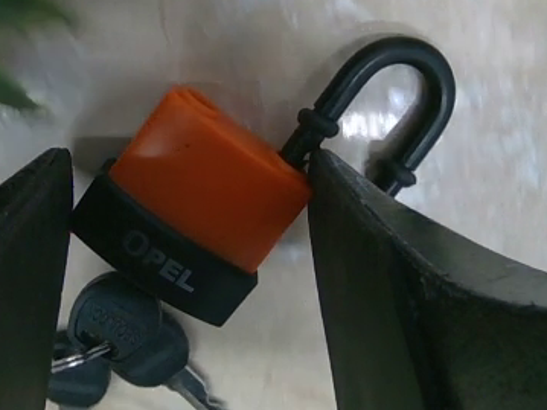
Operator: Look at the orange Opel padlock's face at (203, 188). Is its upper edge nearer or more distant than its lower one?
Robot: nearer
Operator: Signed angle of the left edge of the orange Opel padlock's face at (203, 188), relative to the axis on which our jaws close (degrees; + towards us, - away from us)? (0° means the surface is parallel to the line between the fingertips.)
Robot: 0
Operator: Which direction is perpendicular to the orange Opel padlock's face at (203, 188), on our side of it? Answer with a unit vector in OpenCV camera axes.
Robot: (0.13, 0.26, -0.96)
